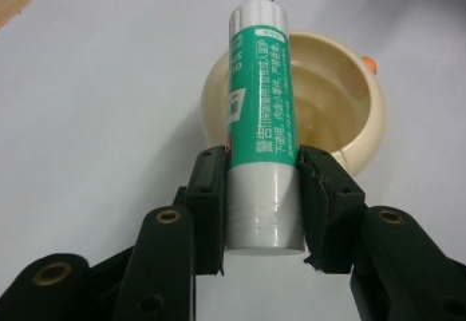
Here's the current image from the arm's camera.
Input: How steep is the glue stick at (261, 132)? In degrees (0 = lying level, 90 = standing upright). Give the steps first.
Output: Ends: upper (259, 0); lower (263, 254)
Axis, lower to upper (right, down, forward): x=0.02, y=-0.94, z=0.33
Up: x=0.00, y=-0.36, z=-0.93
Result: 2°
